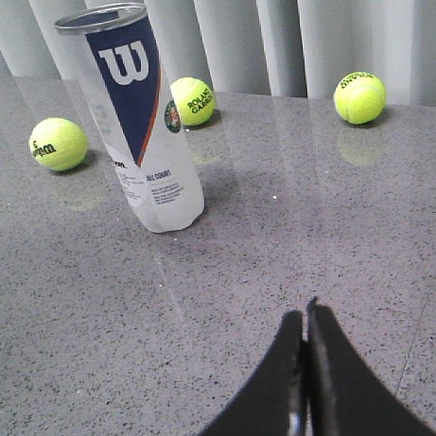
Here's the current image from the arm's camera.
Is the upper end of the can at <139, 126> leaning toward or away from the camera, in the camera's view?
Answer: toward
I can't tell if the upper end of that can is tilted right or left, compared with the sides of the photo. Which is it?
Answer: left
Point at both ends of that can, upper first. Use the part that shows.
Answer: <98, 7> and <175, 230>
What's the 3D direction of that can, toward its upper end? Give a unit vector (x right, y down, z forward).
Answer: (-0.19, -0.76, -0.62)
